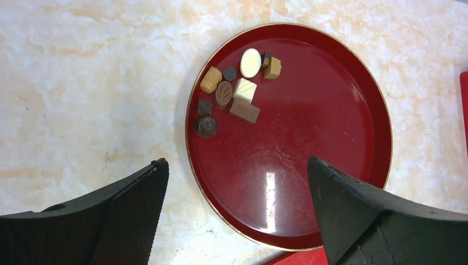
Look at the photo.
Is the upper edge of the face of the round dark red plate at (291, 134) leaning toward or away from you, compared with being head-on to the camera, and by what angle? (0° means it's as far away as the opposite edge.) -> 7 deg away.
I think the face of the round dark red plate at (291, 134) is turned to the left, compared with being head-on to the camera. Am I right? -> No.
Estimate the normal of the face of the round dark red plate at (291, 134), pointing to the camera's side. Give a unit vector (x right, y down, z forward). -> x=0.24, y=-0.12, z=-0.96
